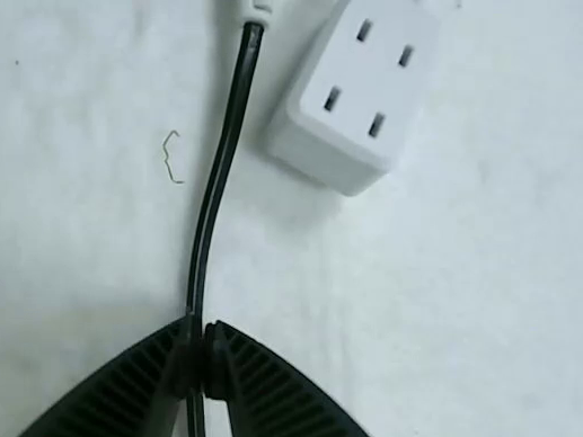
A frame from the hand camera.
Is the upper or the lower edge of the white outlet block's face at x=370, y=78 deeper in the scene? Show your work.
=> Normal (right, down, forward): (0.35, -0.29, -0.89)
Result: The upper edge
